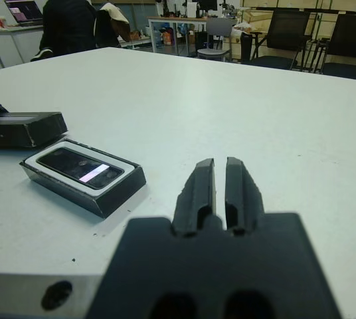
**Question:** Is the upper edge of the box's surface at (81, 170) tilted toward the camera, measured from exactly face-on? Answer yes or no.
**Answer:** no

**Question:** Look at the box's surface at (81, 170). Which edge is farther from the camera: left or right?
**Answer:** left

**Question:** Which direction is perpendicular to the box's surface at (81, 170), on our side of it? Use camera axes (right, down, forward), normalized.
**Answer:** x=-0.11, y=-0.80, z=-0.59

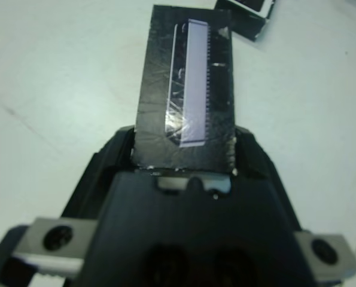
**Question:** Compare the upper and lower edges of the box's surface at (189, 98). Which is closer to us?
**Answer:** lower

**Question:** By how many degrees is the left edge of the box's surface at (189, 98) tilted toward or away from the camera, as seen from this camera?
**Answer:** 4° toward

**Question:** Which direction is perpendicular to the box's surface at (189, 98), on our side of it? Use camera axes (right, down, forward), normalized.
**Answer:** x=0.00, y=-0.29, z=-0.96

